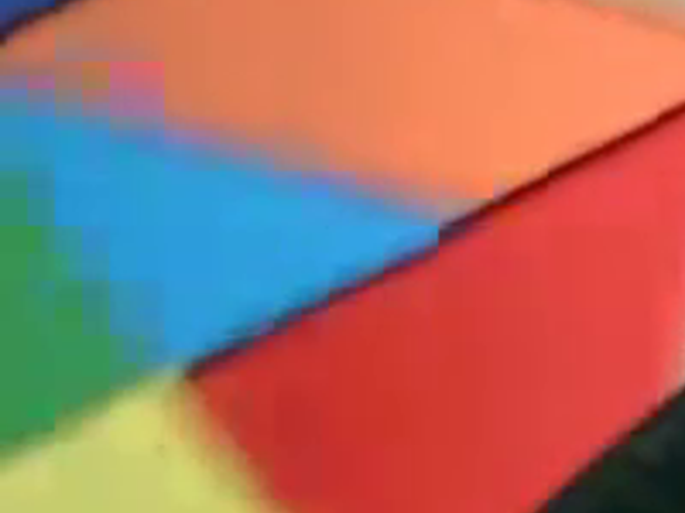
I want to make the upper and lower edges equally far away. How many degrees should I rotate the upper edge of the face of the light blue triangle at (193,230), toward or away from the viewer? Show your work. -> Normal (right, down, forward): x=-0.40, y=0.41, z=-0.82
Result: Turn it away from the viewer by 26°.
